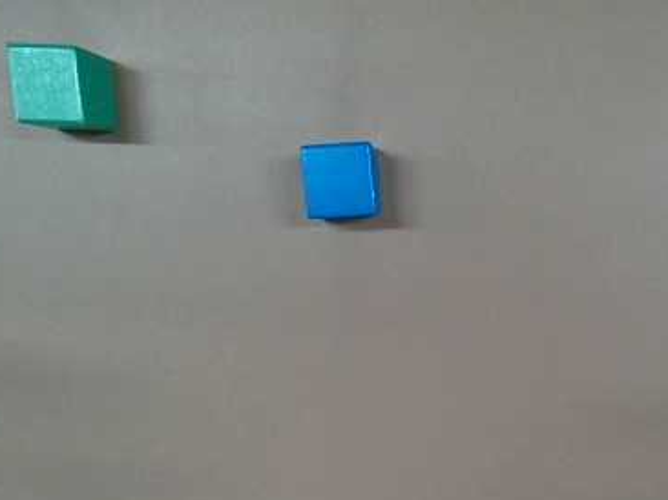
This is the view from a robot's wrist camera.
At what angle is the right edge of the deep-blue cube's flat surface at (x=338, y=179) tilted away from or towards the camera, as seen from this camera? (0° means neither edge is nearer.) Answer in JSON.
{"direction": "towards", "degrees": 9}
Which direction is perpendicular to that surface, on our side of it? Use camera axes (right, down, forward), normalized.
(-0.17, 0.11, -0.98)
